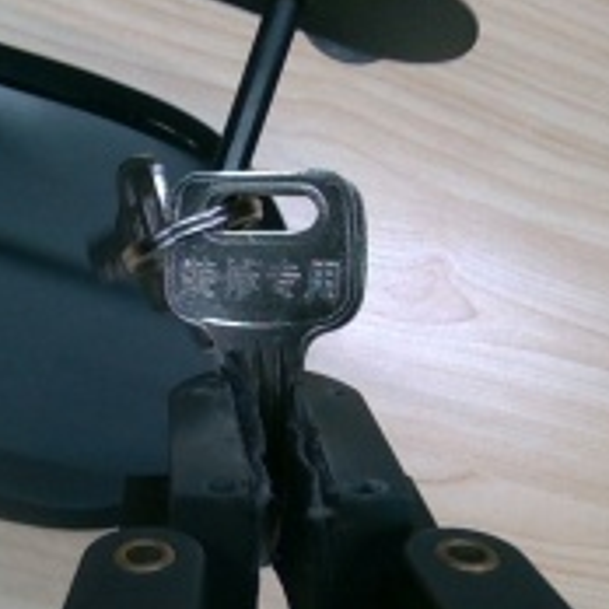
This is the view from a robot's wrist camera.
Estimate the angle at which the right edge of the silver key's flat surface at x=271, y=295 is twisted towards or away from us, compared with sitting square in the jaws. 2° towards us
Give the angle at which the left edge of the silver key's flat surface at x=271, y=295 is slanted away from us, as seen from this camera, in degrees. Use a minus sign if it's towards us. -3
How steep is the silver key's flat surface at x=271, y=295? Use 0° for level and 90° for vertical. 13°
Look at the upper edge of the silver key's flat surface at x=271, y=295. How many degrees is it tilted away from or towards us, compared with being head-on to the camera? 7° towards us
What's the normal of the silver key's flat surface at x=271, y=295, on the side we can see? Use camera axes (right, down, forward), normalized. x=0.10, y=0.13, z=-0.99
